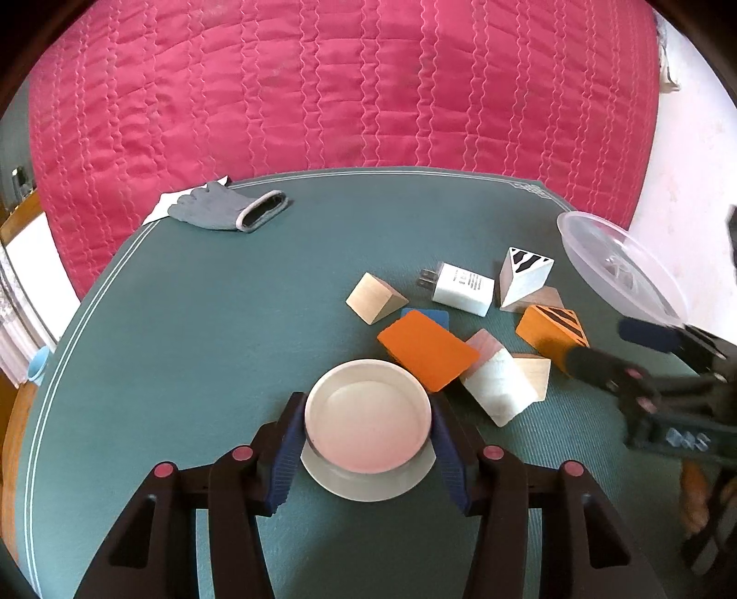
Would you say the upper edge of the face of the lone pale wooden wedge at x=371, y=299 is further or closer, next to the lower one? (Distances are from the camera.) Further
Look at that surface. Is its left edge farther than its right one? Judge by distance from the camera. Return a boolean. True
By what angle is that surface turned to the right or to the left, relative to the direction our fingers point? Left by 34 degrees
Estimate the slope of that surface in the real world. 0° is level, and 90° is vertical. 42 degrees
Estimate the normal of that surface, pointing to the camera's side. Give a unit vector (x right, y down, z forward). [-0.51, -0.26, -0.82]
